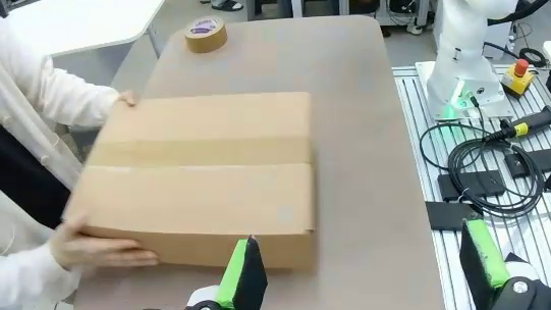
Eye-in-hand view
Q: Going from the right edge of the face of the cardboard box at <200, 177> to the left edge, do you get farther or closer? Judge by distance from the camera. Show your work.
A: Normal (right, down, forward): x=-0.14, y=-0.63, z=-0.77
Result: farther
